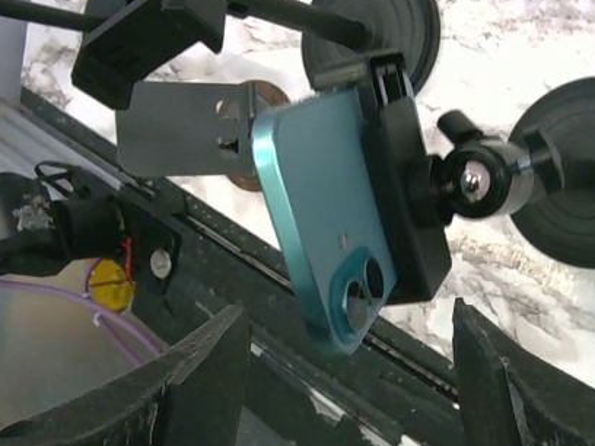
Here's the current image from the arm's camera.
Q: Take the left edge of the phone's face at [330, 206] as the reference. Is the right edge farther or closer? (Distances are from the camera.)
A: farther
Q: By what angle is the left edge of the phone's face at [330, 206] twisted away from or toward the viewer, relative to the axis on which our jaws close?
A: toward the viewer by 65°
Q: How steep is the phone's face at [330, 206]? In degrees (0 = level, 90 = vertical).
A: 80°
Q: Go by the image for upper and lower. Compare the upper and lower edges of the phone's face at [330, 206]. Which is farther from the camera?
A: the upper edge
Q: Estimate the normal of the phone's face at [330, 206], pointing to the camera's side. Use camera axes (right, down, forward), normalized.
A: (0.84, -0.18, -0.51)
